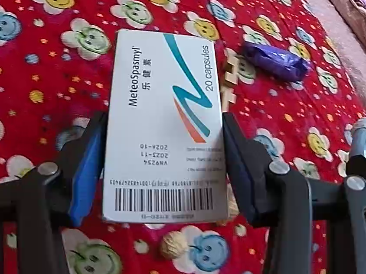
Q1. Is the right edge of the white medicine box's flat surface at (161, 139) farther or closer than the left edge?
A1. Farther

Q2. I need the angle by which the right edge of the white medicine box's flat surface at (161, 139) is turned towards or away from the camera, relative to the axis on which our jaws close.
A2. 10 degrees away from the camera

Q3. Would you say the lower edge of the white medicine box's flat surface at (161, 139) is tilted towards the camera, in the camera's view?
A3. Yes

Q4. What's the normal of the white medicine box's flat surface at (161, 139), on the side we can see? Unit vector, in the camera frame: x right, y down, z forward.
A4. x=0.23, y=-0.30, z=-0.93

